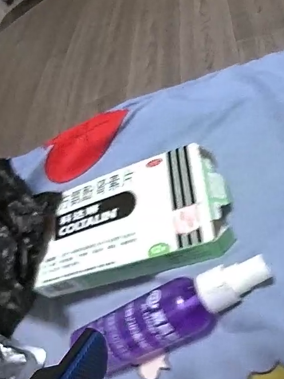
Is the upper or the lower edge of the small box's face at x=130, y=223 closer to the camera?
Lower
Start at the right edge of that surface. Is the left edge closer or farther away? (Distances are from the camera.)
Farther away
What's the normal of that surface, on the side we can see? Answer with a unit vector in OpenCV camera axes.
x=-0.42, y=-0.51, z=-0.75
